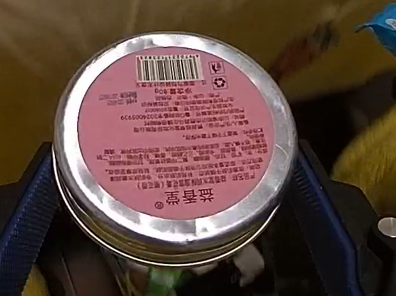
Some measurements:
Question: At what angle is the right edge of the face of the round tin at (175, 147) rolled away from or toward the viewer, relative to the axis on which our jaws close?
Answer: away from the viewer by 5°

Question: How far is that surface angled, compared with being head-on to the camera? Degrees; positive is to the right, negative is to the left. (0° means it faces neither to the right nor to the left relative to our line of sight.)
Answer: 6

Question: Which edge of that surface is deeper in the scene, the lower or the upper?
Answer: the upper edge

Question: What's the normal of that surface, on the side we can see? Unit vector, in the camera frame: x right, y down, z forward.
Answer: x=0.15, y=-0.41, z=-0.90

